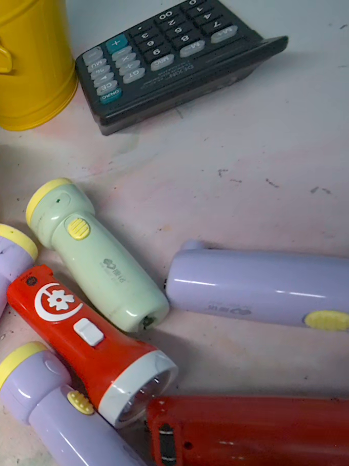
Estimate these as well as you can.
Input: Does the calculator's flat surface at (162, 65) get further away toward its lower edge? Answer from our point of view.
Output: no
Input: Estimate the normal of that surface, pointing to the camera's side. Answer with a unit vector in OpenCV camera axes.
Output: [0.00, -0.65, -0.76]
